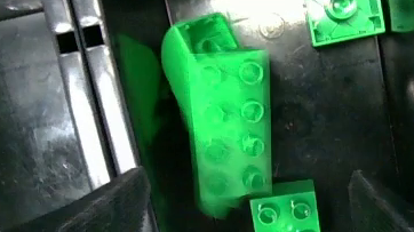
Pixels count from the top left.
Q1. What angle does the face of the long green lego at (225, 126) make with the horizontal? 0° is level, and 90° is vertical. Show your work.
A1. Normal (right, down, forward): (-0.07, 0.18, -0.98)
Up: (-0.19, 0.18, -0.97)
Result: 7°

